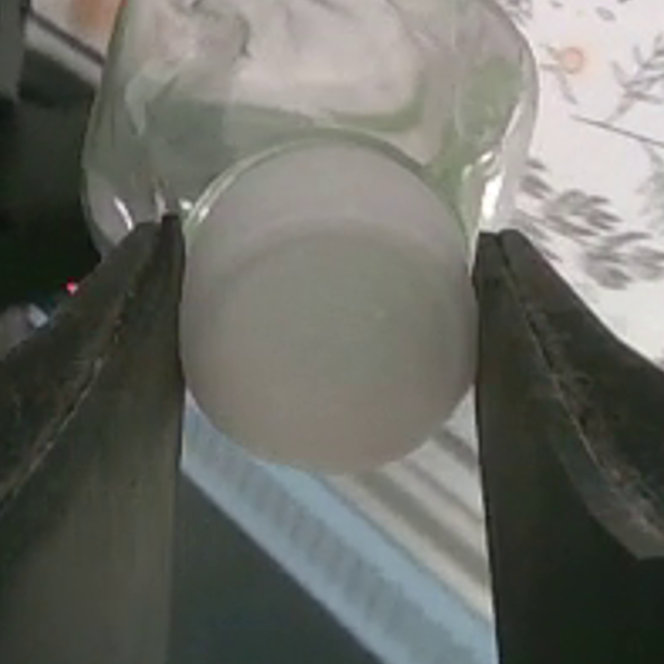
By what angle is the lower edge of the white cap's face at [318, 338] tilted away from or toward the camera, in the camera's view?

away by 26 degrees

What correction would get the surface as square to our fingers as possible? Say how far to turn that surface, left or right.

turn it left by 3 degrees

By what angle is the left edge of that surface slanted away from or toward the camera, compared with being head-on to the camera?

toward by 1 degree

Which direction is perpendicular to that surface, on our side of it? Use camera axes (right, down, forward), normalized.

x=0.03, y=0.44, z=-0.90

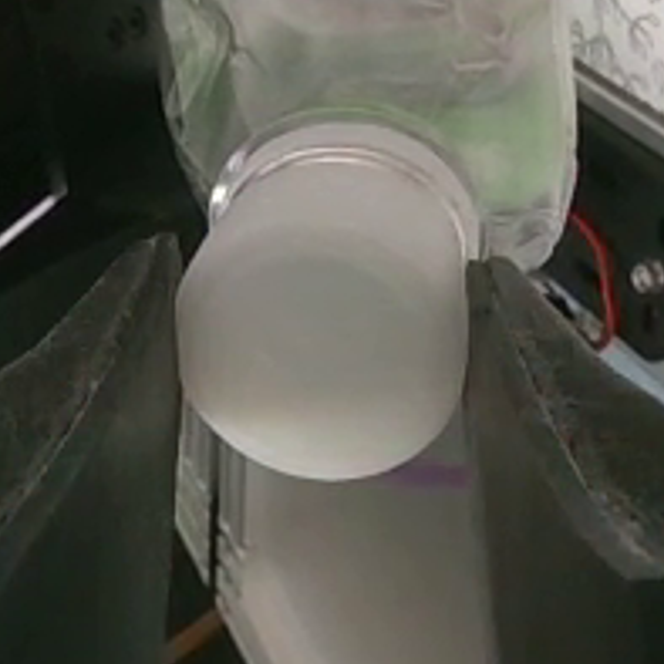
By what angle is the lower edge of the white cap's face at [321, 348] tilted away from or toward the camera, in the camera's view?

away by 30 degrees

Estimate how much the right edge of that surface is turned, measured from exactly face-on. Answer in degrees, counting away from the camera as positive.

-4

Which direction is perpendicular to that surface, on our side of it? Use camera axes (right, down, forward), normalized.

x=-0.05, y=0.50, z=-0.87

